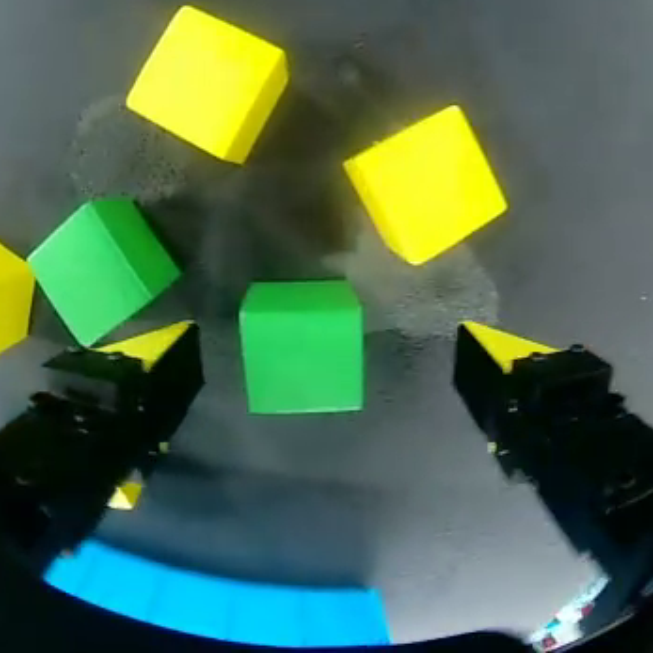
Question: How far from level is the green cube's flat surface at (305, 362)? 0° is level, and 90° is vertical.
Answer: 3 degrees

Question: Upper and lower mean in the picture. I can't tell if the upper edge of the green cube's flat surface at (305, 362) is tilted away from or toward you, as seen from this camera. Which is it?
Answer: toward

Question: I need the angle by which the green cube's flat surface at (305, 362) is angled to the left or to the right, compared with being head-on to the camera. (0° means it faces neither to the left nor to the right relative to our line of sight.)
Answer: 1 degree right

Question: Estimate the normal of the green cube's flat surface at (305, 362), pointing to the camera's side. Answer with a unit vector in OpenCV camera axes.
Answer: [0.07, 0.36, -0.93]

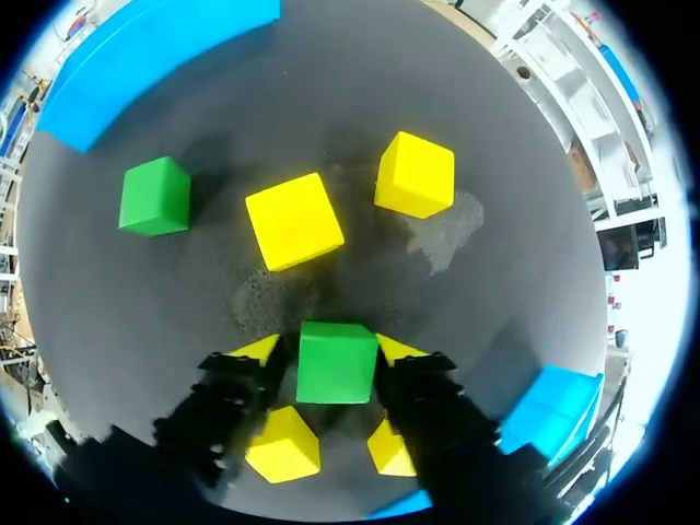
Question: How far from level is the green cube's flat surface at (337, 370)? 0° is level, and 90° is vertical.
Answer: 1 degree

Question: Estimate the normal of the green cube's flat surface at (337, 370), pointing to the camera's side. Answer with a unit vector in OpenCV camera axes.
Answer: [0.16, -0.06, -0.99]

